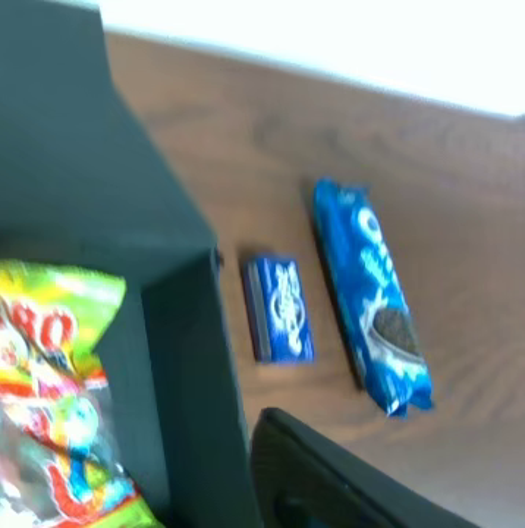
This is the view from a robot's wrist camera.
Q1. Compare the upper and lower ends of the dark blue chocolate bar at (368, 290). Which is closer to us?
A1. lower

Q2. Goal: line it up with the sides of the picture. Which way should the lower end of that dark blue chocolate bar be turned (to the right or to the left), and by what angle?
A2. turn it 17° left

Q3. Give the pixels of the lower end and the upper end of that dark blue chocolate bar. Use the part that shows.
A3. (406, 414) and (332, 177)

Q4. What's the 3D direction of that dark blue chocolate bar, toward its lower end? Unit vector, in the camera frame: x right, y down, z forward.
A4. [0.21, 0.94, -0.27]

